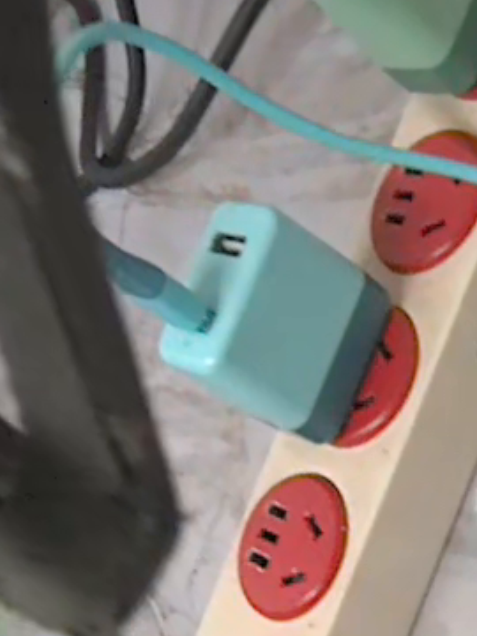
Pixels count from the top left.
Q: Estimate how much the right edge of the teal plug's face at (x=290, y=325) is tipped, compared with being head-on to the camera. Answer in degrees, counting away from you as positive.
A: 38
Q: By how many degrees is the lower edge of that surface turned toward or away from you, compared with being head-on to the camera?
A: away by 8°
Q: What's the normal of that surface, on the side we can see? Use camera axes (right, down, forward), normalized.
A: [0.58, 0.11, -0.81]
